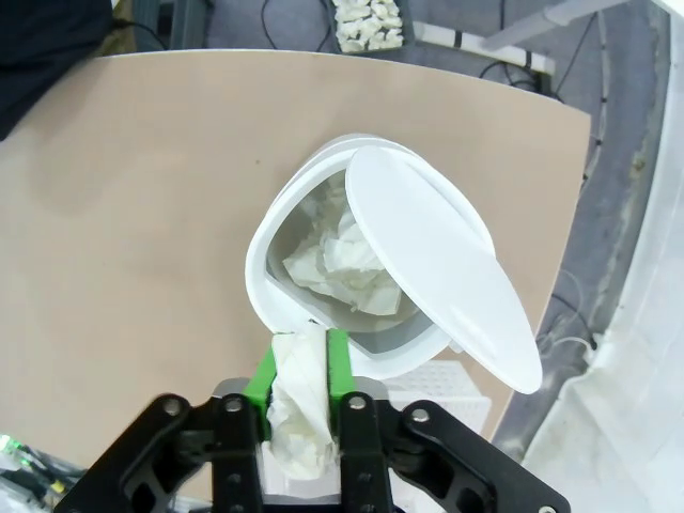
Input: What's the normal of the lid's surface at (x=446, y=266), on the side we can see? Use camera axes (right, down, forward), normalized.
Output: x=0.64, y=-0.60, z=-0.48
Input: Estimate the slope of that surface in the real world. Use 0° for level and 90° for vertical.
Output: 77 degrees.
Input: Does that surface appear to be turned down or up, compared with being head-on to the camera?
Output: Up.
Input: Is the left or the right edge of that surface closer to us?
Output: Left.
